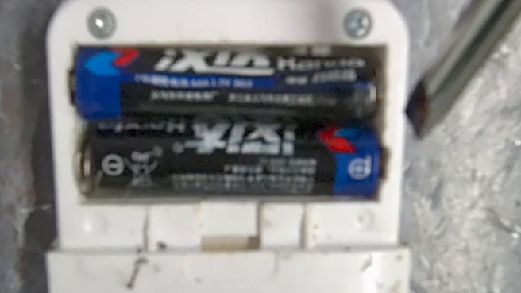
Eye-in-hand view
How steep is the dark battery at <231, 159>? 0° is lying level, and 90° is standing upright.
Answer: 1 deg
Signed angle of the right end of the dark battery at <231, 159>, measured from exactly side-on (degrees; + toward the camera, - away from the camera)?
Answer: -2
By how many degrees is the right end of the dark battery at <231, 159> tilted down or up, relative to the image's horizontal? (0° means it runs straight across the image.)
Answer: 0 deg
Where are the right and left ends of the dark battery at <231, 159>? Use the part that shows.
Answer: <382, 160> and <80, 158>
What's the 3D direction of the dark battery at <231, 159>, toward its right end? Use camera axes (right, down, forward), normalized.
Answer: x=1.00, y=0.01, z=0.09
